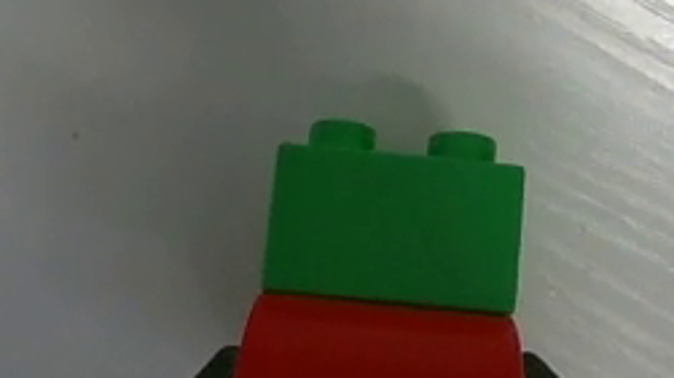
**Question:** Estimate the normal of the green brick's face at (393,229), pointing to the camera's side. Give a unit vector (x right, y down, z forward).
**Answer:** (-0.05, -0.16, -0.99)

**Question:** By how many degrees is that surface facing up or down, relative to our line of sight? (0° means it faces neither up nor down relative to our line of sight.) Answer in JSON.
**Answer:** {"direction": "up", "degrees": 7}

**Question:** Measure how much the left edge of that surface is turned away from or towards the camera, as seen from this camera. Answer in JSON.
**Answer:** {"direction": "none", "degrees": 0}

